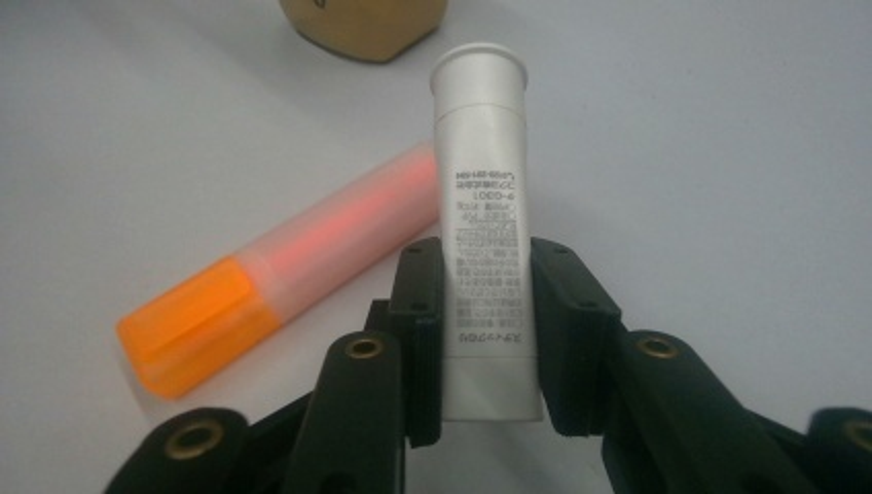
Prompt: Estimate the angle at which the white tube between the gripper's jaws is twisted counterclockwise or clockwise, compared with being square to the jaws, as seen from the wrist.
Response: CCW by 1 deg

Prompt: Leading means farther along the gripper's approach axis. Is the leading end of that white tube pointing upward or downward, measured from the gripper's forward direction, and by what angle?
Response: up by 58 deg

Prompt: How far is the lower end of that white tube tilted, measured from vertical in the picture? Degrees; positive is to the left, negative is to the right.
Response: -2

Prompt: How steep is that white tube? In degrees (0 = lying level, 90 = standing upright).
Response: 19 deg

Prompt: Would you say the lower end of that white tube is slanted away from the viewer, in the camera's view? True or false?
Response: false

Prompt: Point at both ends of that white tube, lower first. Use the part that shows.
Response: column 492, row 420 and column 476, row 43

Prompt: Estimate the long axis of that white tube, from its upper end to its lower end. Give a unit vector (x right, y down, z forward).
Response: x=0.01, y=0.96, z=-0.26

